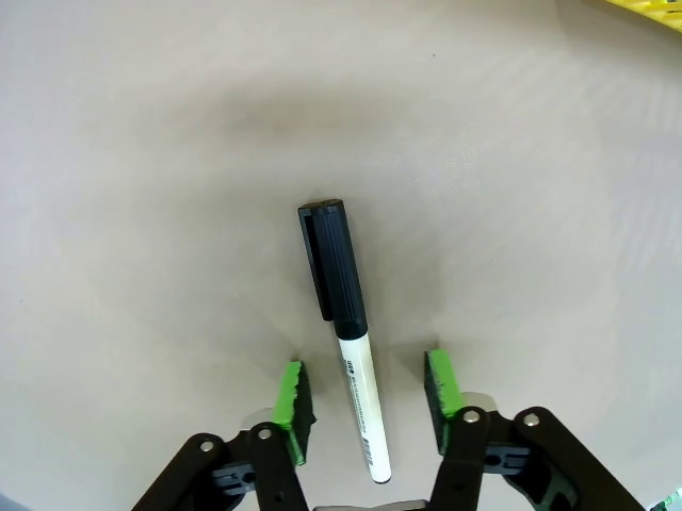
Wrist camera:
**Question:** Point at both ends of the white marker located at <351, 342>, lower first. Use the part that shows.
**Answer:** <386, 482> and <318, 201>

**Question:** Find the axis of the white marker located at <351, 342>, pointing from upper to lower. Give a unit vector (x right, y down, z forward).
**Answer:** (0.21, 0.92, 0.32)

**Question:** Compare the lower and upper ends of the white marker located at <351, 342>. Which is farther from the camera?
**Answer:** lower

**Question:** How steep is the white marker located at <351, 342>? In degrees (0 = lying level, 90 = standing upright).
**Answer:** 2°

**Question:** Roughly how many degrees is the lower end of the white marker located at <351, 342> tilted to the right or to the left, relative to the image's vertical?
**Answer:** right by 14°

